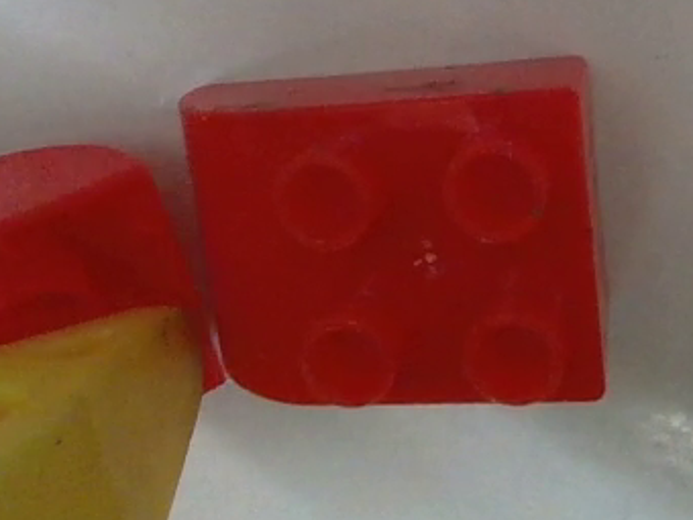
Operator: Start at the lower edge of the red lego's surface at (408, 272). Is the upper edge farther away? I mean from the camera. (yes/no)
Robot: no
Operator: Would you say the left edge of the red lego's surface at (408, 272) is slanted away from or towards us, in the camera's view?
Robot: away from us
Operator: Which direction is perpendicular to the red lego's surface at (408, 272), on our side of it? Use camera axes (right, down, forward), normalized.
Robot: [-0.33, 0.34, -0.88]
